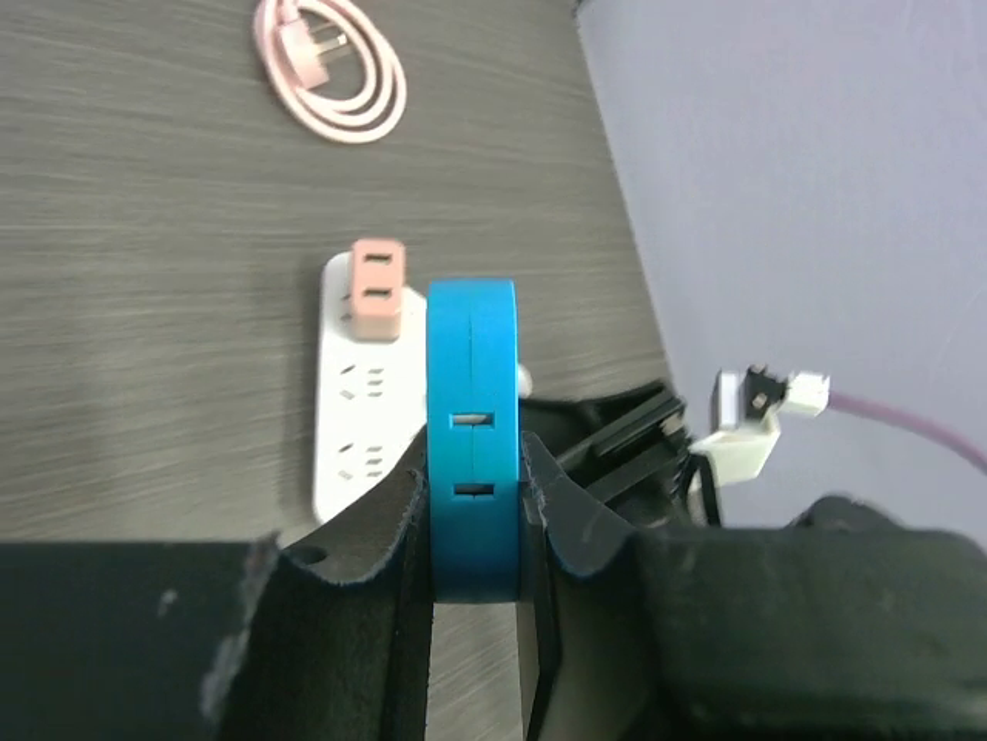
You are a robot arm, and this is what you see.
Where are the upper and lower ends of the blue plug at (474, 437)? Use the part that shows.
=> (473, 278) and (476, 603)
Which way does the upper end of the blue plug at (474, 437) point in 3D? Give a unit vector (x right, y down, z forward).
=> (-0.01, -1.00, -0.02)
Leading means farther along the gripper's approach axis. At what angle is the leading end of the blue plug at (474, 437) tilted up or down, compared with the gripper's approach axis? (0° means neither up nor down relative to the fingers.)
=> up by 41°
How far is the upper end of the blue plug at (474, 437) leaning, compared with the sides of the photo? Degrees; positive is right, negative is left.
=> -1
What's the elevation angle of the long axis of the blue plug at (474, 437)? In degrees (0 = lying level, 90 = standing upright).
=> 14°
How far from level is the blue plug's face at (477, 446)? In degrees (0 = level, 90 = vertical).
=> 37°
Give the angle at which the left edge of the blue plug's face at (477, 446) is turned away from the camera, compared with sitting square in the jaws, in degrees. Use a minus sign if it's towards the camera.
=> -4
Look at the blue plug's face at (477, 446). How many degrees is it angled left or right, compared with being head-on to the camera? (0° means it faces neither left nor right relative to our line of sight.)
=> right by 3°
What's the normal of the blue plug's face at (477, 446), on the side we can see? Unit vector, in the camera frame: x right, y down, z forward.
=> (0.08, 0.02, -1.00)
